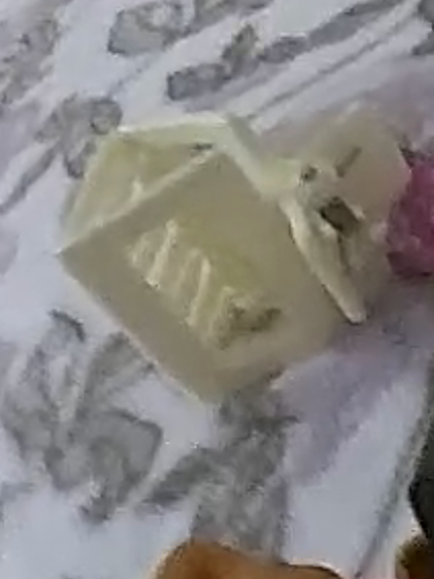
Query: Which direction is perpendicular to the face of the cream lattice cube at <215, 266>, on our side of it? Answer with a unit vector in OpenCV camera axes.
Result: [0.02, 0.64, -0.77]
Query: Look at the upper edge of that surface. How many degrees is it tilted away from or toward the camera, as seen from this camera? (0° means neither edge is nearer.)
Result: Toward the camera by 39°
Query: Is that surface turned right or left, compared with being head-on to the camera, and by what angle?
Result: Right by 1°
